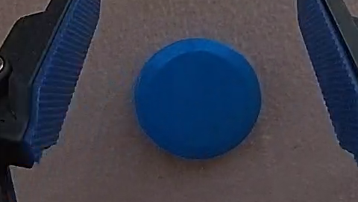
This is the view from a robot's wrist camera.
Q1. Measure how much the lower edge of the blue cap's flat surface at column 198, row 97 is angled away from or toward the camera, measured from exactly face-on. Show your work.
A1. Normal (right, down, forward): (0.09, 0.09, -0.99)
Result: 5 degrees away

